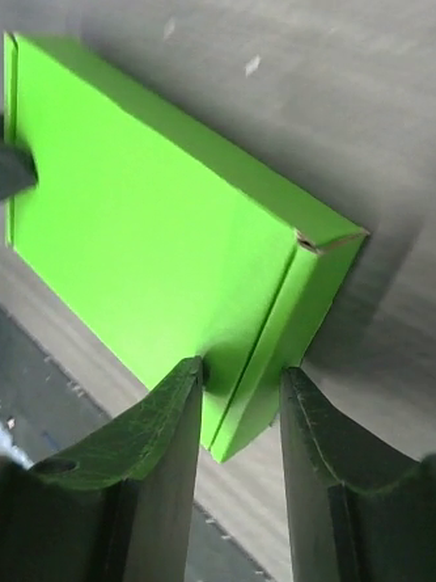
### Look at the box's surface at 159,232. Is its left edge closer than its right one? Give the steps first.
Normal (right, down, forward): (-0.69, 0.27, -0.67)
Result: No.

